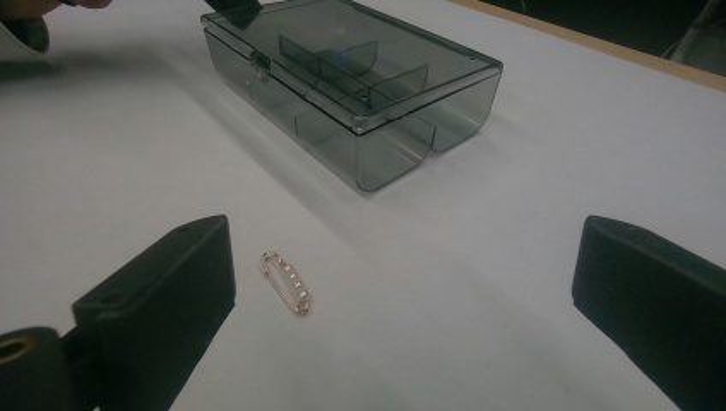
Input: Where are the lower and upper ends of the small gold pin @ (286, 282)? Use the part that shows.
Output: (308, 312) and (264, 252)
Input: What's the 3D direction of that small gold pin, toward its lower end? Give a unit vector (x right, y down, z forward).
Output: [0.61, 0.56, -0.56]
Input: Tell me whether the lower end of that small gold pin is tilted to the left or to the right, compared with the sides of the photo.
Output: Right
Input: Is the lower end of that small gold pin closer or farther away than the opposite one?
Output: Closer
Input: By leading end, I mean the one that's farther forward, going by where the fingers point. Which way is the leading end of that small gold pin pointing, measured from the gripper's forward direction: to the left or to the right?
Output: Left
